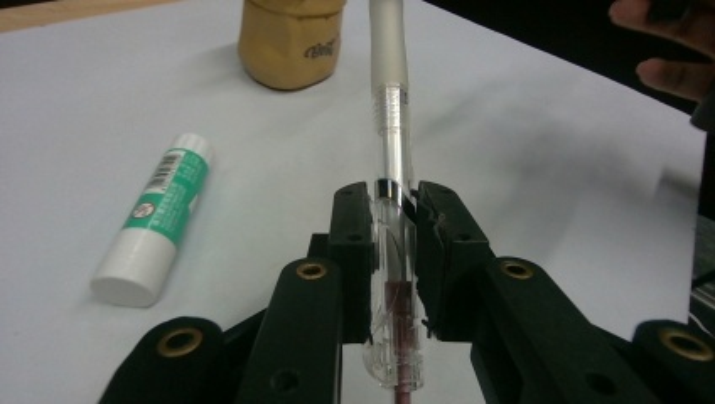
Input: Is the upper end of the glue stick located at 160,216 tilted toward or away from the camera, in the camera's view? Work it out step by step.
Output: Ends: upper 198,136; lower 119,304
Axis, lower to upper (right, down, forward): x=0.00, y=-0.74, z=0.67
Result: Away from the camera.
